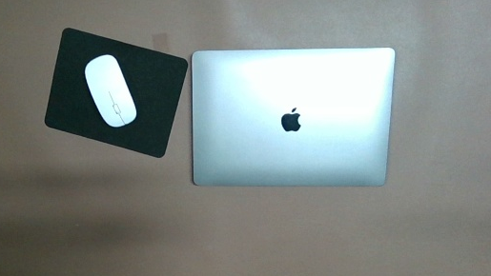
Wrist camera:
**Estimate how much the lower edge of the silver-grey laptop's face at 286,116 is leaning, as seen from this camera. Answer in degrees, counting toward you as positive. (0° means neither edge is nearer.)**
-2

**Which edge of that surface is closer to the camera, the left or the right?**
the left edge

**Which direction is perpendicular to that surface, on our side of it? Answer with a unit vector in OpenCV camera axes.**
(0.08, 0.09, -0.99)

